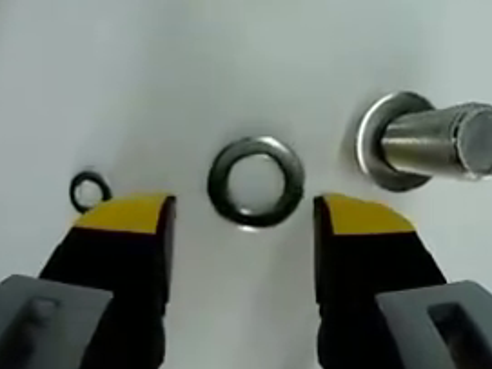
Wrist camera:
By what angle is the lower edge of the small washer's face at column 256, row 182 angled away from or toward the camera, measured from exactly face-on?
away from the camera by 7 degrees

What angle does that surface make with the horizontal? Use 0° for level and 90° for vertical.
0 degrees

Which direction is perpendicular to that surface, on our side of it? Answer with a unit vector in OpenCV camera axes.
(-0.02, 0.12, -0.99)

